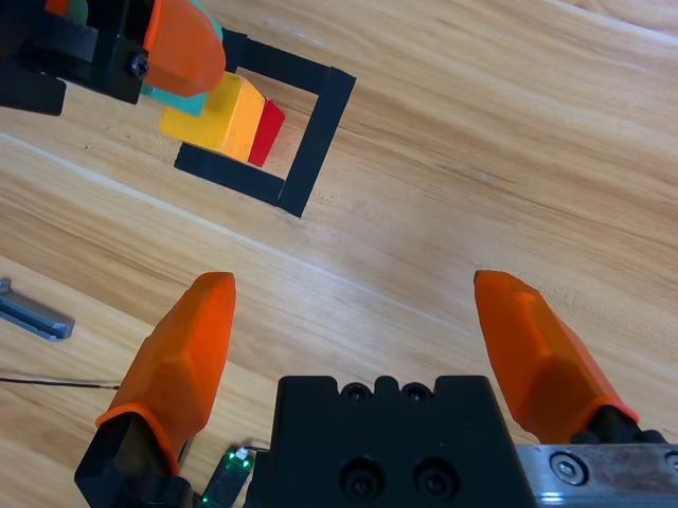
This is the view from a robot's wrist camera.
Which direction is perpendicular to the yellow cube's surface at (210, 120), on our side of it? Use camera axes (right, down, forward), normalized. (-0.18, 0.10, -0.98)
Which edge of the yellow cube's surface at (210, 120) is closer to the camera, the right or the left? the right edge
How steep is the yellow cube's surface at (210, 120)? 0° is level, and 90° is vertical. 4 deg
